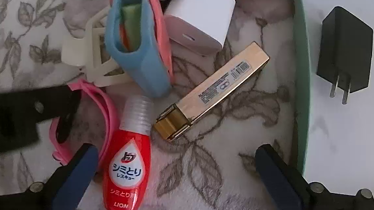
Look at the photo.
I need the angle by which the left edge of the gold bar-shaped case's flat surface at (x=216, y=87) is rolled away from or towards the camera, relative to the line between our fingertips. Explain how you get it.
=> Normal (right, down, forward): (-0.03, -0.11, -0.99)
Line between the fingertips: (1.00, 0.00, 0.06)
Result: away from the camera by 5°
